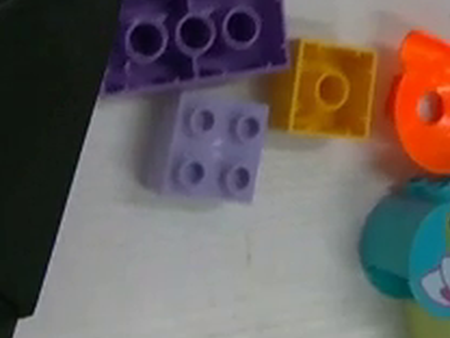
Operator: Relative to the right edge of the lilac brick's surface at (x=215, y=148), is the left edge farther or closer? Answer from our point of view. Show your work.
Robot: Normal (right, down, forward): x=0.35, y=0.11, z=-0.93
Result: Closer.
